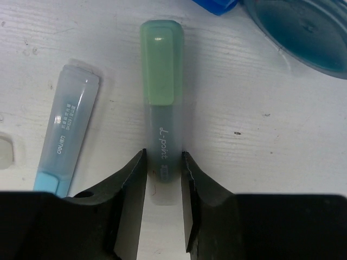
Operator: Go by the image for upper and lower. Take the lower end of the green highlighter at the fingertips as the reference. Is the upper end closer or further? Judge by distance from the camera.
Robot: closer
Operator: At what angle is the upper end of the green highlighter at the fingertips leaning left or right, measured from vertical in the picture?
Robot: left by 2°
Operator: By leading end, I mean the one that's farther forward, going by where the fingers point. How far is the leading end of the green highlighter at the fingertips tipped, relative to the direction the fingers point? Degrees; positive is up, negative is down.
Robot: 63
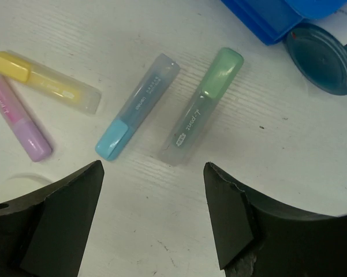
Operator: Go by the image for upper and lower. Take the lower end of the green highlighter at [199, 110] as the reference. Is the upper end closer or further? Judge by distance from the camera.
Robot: closer
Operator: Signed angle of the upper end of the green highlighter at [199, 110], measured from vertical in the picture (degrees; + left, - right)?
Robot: -30
